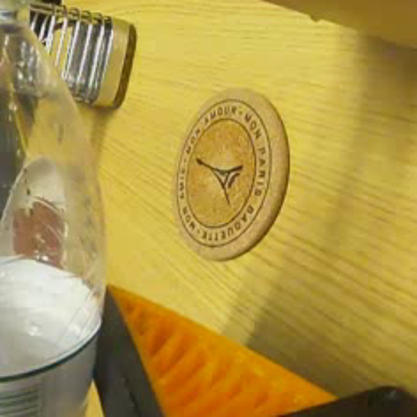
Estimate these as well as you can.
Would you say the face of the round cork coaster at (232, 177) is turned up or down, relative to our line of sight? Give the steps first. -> Normal (right, down, forward): x=-0.77, y=-0.12, z=-0.62
Result: up
